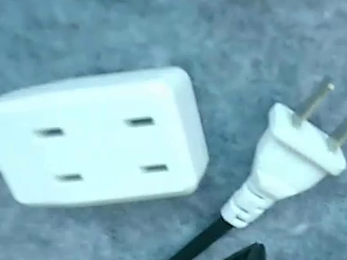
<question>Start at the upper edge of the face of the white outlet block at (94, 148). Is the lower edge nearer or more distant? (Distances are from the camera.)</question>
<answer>More distant</answer>
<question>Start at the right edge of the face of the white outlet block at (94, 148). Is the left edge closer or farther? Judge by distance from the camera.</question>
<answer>Farther</answer>
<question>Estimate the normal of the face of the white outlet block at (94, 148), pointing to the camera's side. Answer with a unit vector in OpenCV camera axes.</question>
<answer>[-0.30, 0.28, -0.91]</answer>
